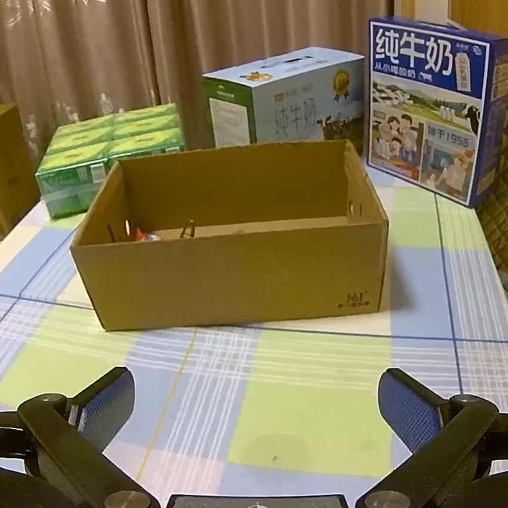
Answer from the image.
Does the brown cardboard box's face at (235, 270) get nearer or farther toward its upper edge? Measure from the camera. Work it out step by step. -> Normal (right, down, forward): x=0.02, y=0.62, z=-0.79
Result: nearer
